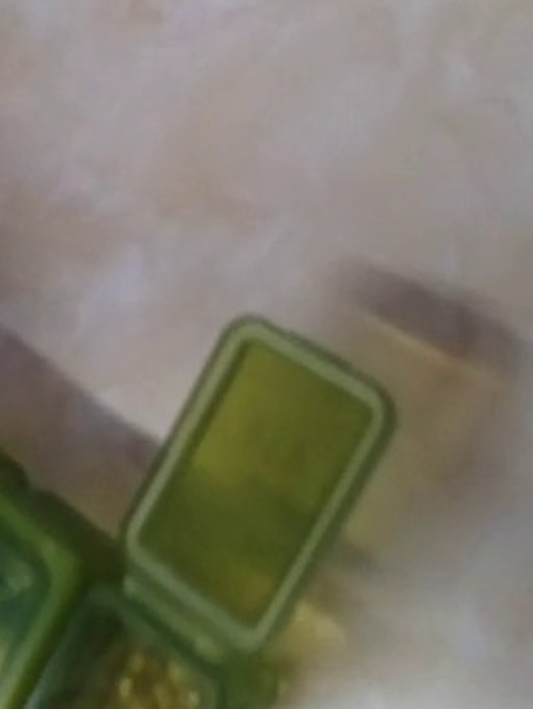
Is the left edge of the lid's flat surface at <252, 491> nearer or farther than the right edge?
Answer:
farther
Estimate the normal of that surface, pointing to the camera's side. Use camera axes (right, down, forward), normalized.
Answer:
(-0.46, -0.18, -0.87)
